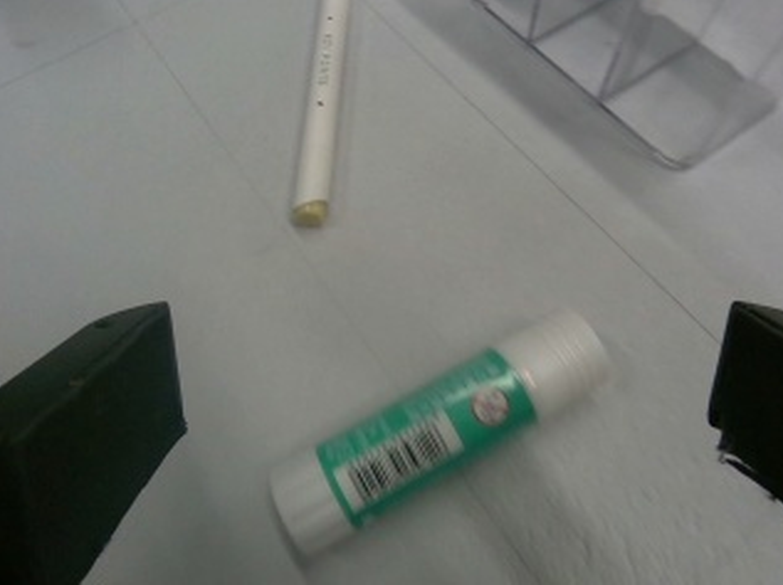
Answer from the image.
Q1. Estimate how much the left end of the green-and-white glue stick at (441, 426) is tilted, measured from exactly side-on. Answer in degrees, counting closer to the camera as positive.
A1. 8

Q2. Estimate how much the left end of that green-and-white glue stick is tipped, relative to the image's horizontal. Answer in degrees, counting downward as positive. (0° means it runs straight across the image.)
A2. 30

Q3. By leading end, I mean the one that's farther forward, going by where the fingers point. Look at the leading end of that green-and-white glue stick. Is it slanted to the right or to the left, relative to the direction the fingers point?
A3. Right.

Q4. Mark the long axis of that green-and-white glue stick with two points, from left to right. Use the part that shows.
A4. (281, 520) and (596, 335)

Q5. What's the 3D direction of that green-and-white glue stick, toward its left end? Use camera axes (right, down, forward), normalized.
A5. [-0.87, 0.46, -0.17]

